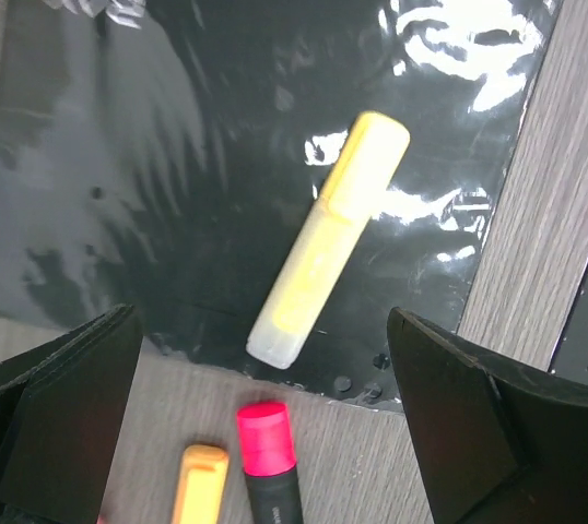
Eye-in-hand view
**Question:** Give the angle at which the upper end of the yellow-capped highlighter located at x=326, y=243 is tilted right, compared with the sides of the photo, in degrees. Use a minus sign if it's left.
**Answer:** 27

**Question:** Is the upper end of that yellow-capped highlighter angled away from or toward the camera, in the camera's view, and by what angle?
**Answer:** Toward by 5 degrees.

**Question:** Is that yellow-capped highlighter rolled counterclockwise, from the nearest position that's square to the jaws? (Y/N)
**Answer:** N

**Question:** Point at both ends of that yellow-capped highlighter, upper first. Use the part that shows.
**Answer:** x=390, y=118 and x=265, y=362

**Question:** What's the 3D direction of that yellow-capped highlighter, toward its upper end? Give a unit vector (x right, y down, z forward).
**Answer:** x=0.44, y=-0.88, z=-0.16

